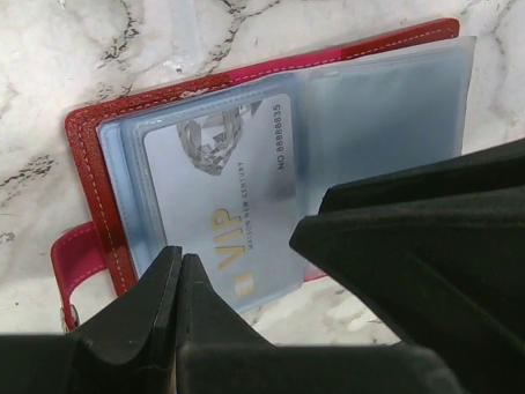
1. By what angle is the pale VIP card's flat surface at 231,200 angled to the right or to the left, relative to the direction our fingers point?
23 degrees right
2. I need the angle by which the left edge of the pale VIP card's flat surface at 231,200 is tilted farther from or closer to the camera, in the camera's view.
28 degrees closer
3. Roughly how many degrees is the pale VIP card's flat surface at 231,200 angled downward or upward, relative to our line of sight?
26 degrees down
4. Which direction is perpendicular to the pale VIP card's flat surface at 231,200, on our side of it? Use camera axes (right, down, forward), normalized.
(0.48, 0.39, -0.79)
